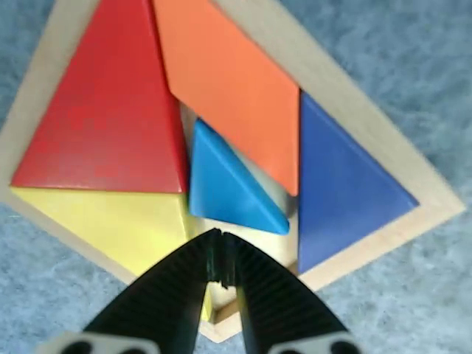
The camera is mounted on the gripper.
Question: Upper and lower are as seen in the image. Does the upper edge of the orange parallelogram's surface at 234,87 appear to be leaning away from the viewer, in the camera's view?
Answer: No.

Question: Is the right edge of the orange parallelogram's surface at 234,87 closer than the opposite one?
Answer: Yes.

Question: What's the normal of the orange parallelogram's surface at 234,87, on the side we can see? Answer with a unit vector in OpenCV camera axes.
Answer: (-0.16, 0.49, -0.86)

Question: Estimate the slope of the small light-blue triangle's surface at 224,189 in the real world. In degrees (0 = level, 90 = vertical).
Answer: 1°.

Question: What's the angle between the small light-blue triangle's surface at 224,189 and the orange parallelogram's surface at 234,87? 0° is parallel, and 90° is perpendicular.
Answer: 3°.

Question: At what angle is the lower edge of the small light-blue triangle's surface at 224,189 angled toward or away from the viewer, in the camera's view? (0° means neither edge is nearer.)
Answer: Away by 34°.

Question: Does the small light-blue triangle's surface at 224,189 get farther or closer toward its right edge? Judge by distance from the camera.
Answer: Closer.

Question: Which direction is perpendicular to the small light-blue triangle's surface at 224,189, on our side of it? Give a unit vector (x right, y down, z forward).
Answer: (-0.20, 0.52, -0.83)

